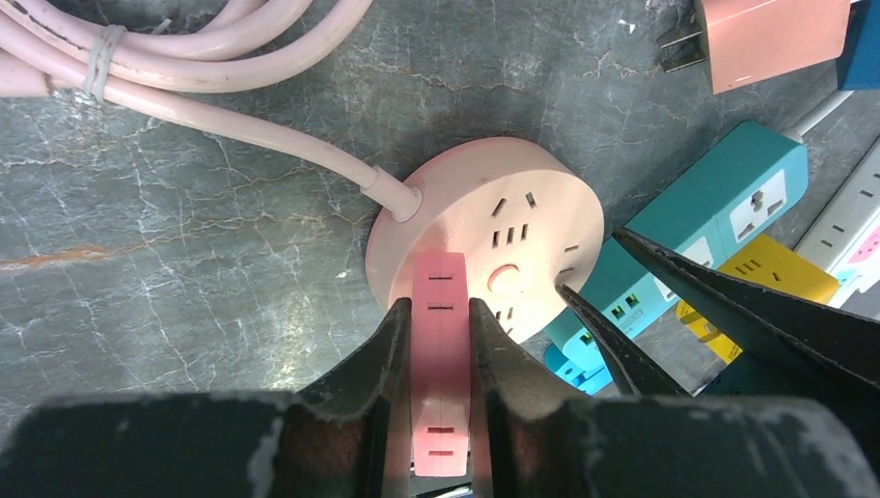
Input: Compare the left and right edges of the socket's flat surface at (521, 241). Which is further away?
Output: Right.
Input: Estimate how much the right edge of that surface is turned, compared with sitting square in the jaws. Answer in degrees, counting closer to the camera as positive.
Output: -24
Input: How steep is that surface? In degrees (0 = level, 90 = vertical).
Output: 2°.
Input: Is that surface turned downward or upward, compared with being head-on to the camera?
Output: Down.
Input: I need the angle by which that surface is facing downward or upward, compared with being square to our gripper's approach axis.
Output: Up by 13°.
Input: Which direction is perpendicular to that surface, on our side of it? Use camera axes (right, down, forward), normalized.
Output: x=0.40, y=0.55, z=-0.73
